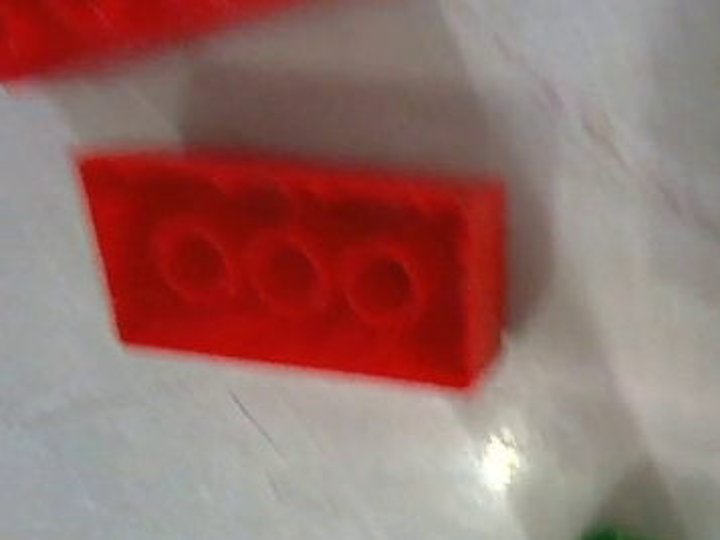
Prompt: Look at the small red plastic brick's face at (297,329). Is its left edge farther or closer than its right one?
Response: Farther.

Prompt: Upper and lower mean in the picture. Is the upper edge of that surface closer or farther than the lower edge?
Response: Closer.

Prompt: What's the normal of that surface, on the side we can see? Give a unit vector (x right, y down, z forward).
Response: [-0.43, 0.19, -0.88]

